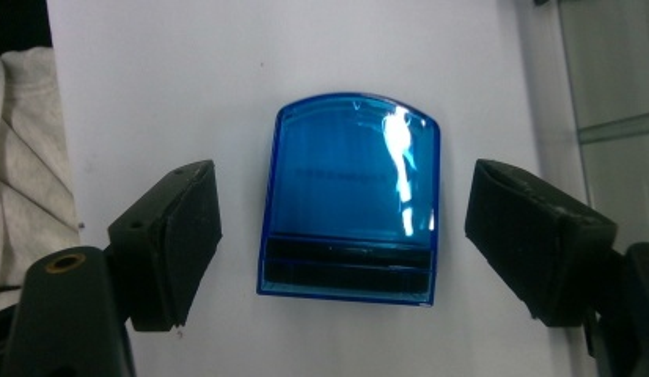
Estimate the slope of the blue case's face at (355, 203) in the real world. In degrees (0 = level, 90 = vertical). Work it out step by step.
Normal (right, down, forward): (0.05, -0.03, -1.00)
Up: (0.04, -0.01, -1.00)
Result: 2 deg

